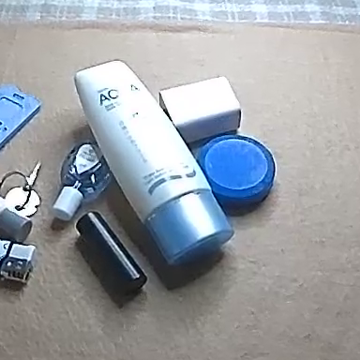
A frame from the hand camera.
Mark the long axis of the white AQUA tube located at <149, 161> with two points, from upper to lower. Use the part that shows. <94, 62> and <205, 258>
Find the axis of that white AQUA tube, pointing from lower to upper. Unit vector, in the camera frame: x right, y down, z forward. [-0.46, -0.79, 0.41]
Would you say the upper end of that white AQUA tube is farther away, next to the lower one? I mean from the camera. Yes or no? yes
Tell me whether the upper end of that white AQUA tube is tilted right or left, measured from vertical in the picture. left
